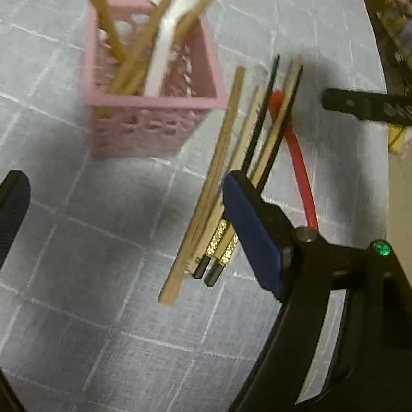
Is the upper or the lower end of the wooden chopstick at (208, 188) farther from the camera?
the upper end
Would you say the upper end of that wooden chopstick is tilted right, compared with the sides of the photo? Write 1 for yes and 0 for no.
1
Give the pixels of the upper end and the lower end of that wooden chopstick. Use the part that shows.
(242, 67) and (161, 303)
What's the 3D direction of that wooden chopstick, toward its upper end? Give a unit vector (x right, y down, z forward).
(0.30, -0.92, 0.25)
